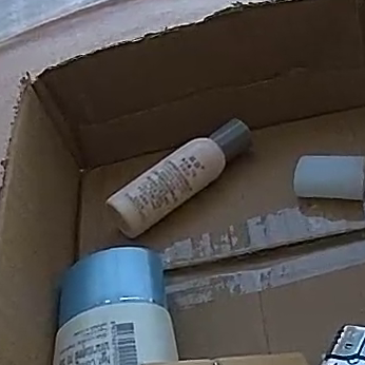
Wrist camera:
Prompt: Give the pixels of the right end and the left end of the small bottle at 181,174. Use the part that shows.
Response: 247,127 and 116,223

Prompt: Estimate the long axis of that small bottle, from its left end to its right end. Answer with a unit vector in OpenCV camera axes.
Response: x=0.74, y=-0.56, z=0.38

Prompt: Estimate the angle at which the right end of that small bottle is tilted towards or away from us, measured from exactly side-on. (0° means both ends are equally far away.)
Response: 23 deg away from us

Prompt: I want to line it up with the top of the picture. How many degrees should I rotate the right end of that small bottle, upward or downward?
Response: turn it 36 deg downward

